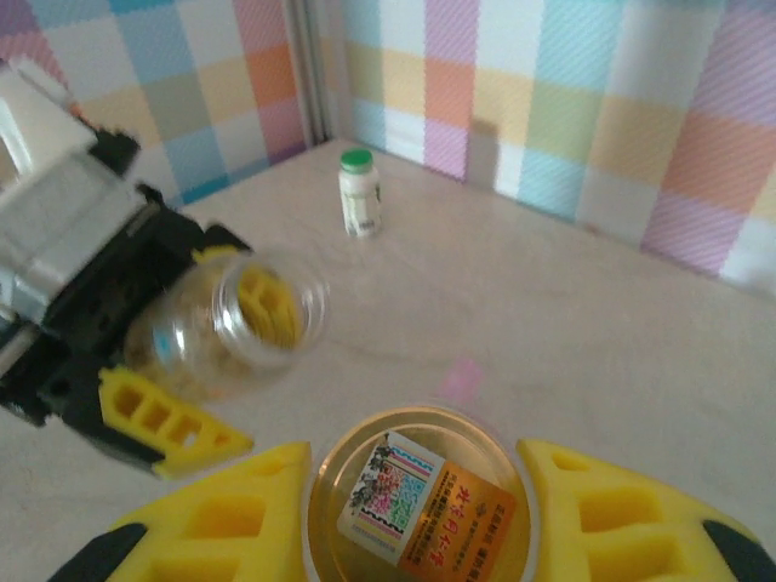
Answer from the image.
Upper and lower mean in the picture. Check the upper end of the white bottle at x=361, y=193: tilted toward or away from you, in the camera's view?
Toward me

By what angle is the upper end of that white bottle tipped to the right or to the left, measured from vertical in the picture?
6° to the left

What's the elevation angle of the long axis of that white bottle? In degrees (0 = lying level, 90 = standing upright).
87°

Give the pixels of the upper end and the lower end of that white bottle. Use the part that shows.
x=356, y=149 and x=365, y=235

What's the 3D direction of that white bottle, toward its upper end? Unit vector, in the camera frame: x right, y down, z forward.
(-0.07, -0.79, -0.62)

